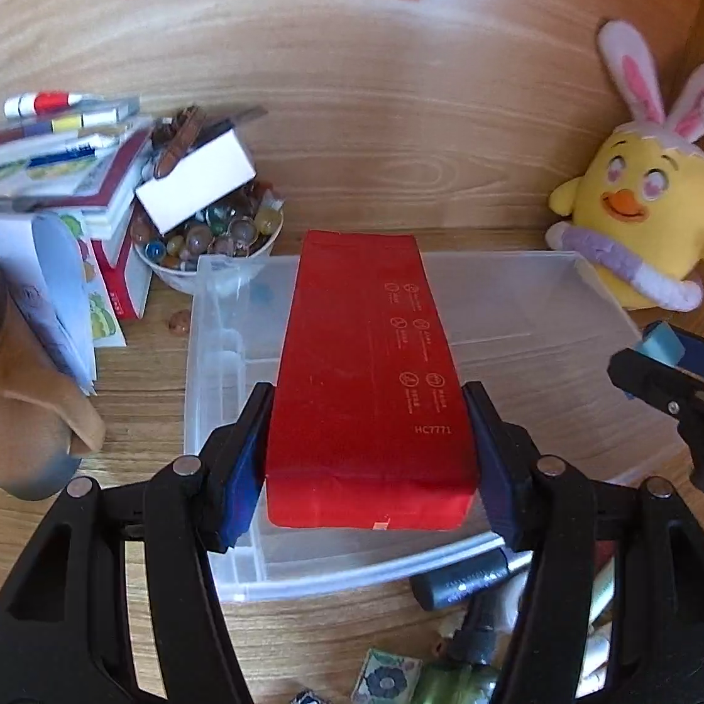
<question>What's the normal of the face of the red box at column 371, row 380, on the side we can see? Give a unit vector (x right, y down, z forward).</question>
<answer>(0.05, -0.72, -0.69)</answer>
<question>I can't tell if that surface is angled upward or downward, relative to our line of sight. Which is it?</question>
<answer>Up.</answer>
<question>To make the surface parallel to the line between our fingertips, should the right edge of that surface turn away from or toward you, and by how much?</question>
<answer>Turn it 4 deg toward me.</answer>
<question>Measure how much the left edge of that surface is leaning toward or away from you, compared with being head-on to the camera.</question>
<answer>7 deg toward.</answer>
